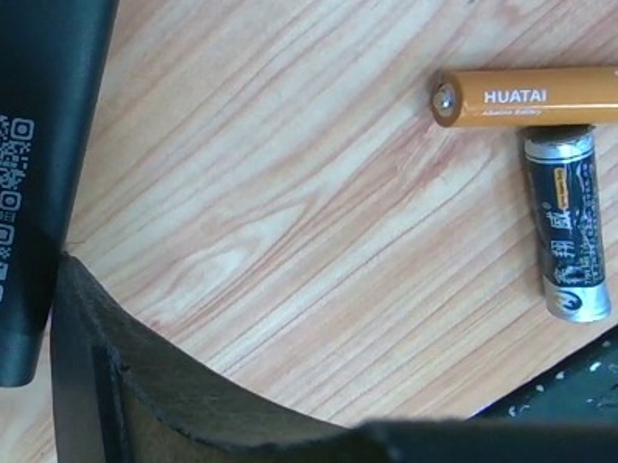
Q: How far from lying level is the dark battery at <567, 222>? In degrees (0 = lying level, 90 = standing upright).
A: 1 deg
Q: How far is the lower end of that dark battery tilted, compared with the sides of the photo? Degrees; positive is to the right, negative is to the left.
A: 5
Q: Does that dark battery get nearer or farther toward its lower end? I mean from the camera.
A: farther
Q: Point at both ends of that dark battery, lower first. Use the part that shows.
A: <575, 321> and <559, 125>
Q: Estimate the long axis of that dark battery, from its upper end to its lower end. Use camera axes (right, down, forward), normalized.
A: (0.17, 0.84, 0.51)
